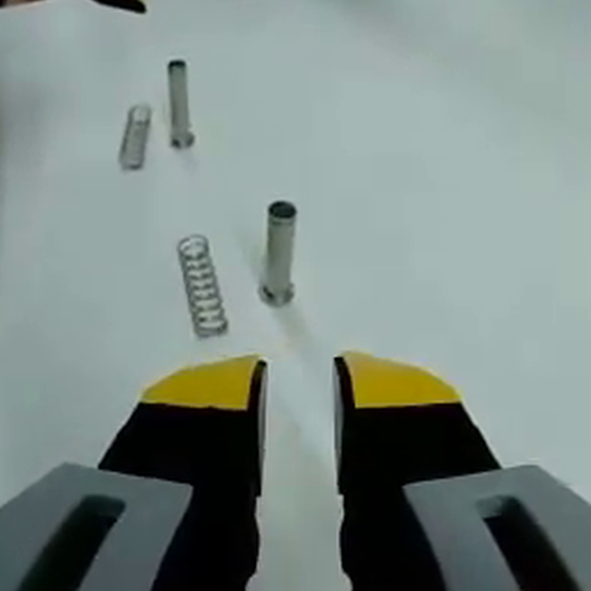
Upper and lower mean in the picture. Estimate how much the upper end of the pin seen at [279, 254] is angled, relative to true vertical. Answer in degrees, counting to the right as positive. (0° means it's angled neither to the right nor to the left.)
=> 0
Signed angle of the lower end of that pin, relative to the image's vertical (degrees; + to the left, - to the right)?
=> 5
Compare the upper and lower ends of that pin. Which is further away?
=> The lower end
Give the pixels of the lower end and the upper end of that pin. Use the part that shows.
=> [274, 305] and [283, 202]
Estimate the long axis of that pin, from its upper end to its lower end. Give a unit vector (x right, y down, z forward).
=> x=-0.07, y=0.57, z=0.82
